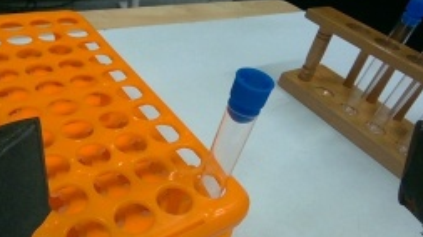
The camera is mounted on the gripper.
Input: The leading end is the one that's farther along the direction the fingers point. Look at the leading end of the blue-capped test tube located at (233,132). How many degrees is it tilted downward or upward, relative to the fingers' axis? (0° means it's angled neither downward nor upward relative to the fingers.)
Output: Down by 67 degrees.
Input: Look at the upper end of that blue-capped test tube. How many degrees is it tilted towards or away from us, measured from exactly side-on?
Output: Towards by 41 degrees.
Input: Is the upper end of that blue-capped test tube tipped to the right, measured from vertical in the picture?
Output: Yes.
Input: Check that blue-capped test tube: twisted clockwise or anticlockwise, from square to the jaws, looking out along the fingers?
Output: Clockwise.
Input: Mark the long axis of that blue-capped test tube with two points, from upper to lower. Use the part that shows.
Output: (256,69) and (210,195)
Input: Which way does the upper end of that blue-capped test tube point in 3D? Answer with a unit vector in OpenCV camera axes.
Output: (0.22, -0.75, -0.62)
